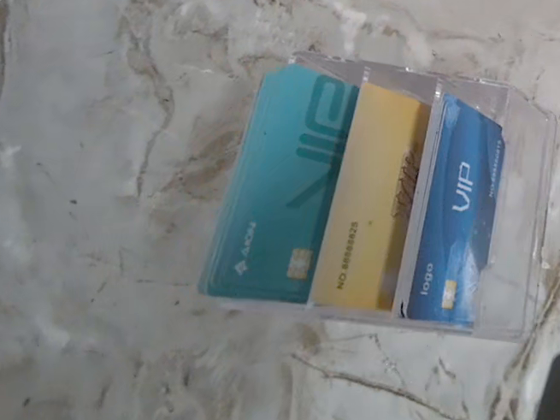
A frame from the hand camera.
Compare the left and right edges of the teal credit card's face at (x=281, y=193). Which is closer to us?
Left
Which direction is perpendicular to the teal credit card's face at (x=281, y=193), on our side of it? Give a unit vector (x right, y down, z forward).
[0.30, -0.01, -0.96]
